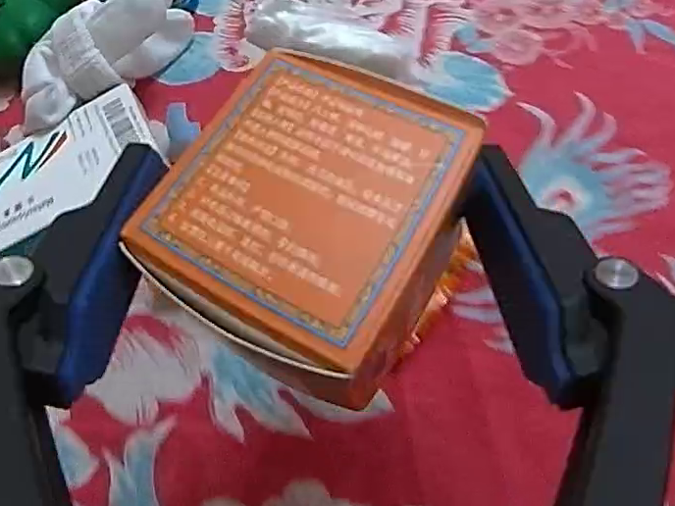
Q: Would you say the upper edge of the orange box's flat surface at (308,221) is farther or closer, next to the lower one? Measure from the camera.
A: Farther.
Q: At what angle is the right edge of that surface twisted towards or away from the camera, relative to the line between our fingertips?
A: 7 degrees towards the camera.
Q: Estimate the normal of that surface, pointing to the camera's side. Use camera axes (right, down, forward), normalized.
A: x=-0.08, y=-0.37, z=-0.92
